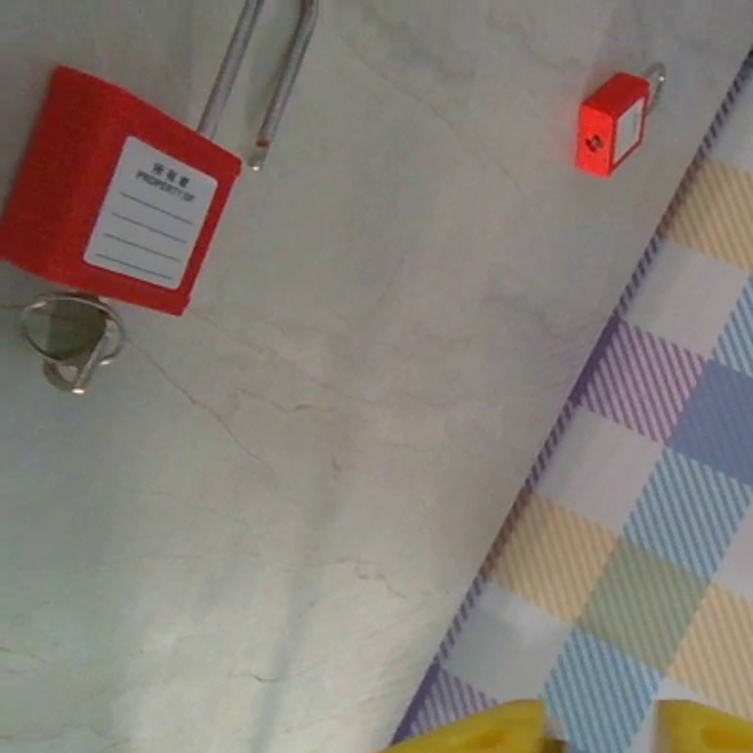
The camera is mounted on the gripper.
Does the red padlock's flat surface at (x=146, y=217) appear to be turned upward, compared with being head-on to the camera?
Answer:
no
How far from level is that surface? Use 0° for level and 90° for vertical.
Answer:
1 deg
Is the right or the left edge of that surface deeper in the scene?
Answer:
the right edge
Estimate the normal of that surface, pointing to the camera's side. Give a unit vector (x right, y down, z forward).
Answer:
[0.77, 0.37, -0.52]
